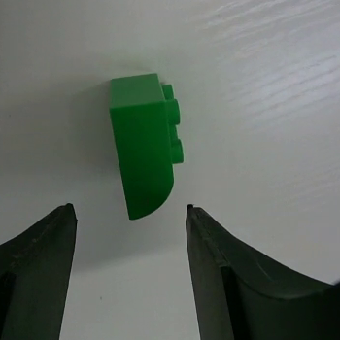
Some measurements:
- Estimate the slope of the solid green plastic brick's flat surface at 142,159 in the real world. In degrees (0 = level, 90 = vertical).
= 3°
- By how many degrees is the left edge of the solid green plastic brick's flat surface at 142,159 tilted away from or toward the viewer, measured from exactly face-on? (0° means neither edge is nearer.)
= toward by 4°
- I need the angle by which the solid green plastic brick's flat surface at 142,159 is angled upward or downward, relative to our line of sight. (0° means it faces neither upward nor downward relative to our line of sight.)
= down by 27°
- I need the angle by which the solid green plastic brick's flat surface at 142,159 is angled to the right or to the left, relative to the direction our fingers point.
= right by 4°
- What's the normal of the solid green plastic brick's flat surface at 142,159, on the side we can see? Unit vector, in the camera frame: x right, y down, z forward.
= (0.13, 0.48, -0.87)
